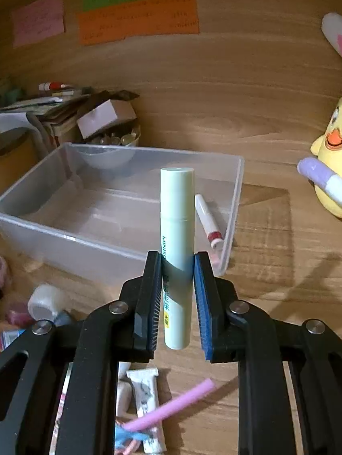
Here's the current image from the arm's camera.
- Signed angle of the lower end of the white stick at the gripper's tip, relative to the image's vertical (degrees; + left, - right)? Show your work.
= Ends: lower (179, 349); upper (176, 167)
Result: -1
